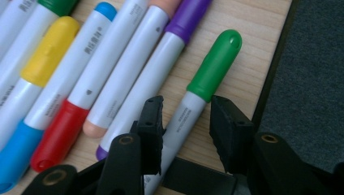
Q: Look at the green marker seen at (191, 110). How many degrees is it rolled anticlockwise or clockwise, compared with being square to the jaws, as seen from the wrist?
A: 28° clockwise
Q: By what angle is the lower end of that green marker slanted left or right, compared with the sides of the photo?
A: 28° left
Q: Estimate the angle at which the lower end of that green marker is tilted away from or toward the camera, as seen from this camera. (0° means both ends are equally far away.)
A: 5° away
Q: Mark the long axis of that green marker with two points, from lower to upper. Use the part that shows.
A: (147, 190) and (234, 30)
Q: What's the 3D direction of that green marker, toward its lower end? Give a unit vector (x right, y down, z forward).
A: (-0.47, 0.88, 0.06)
